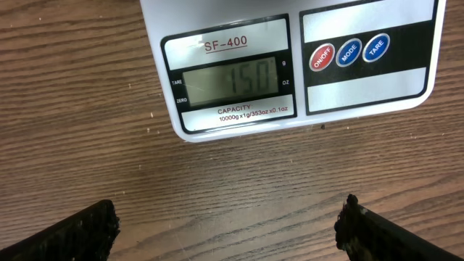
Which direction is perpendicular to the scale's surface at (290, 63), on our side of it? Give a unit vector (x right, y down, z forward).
x=-0.02, y=0.35, z=-0.94
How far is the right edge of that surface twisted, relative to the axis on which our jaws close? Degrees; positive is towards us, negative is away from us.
1
